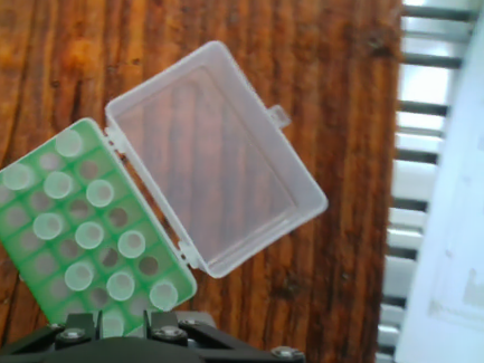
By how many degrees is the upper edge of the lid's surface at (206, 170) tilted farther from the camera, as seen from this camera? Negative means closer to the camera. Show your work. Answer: Normal (right, down, forward): (0.15, -0.02, -0.99)
Result: 2
